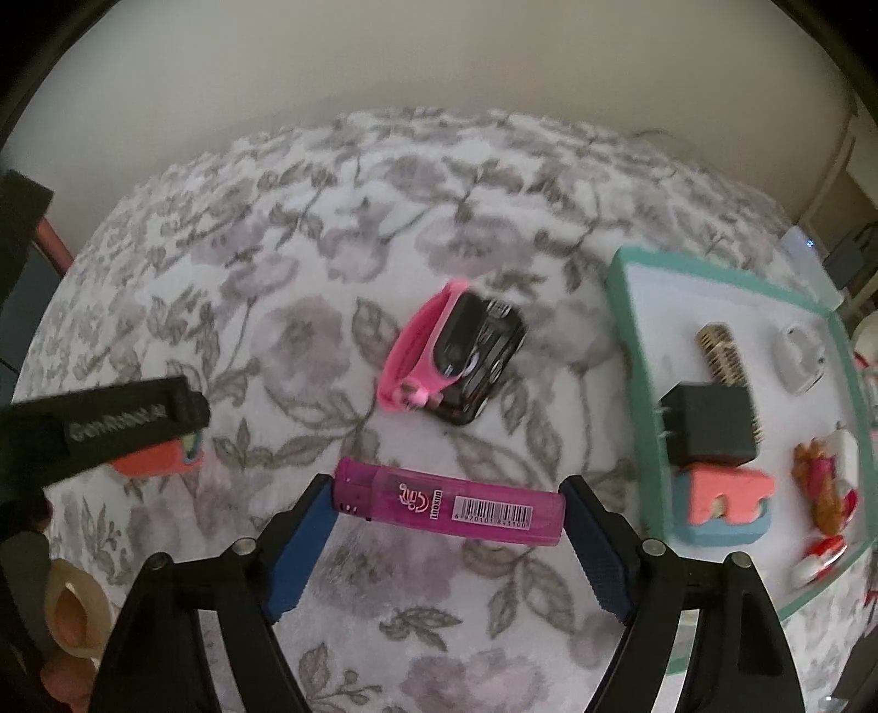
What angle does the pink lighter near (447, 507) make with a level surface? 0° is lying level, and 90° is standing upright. 2 degrees.
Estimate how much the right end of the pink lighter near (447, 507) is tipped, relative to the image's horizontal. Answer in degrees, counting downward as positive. 10
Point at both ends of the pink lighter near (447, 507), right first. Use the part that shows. (563, 523) and (332, 482)
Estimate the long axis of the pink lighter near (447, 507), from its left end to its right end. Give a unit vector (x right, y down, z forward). (0.98, 0.15, -0.11)
